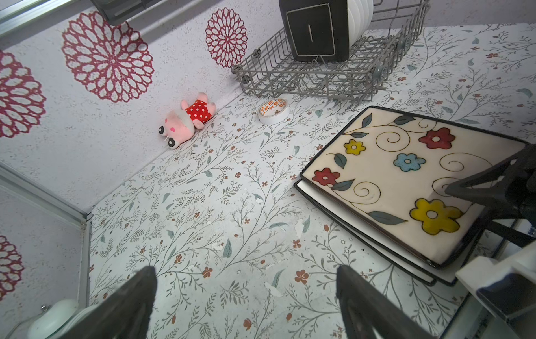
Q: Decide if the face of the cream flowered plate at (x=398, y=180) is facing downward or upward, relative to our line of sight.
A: up
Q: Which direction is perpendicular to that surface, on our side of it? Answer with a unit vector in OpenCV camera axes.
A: x=-0.31, y=-0.64, z=-0.70
